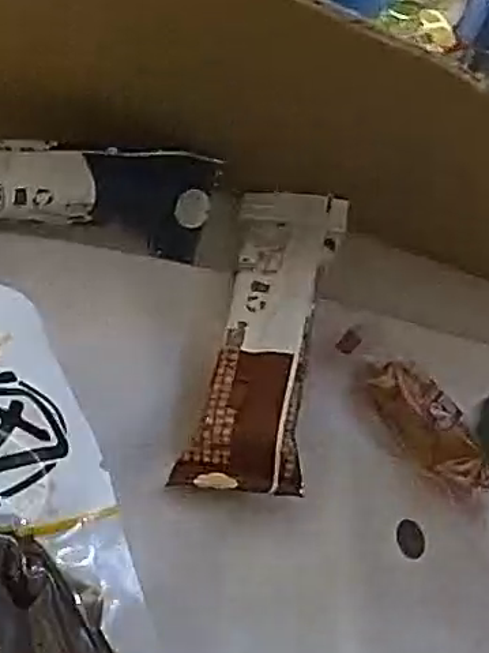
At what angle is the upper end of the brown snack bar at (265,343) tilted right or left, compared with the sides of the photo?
10° right
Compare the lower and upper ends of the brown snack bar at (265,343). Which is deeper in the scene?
upper
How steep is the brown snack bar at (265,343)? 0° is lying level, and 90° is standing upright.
0°
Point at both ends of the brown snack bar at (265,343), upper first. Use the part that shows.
(289,187) and (235,499)
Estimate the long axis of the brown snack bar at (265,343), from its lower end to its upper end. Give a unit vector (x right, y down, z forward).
x=0.16, y=-0.83, z=0.53
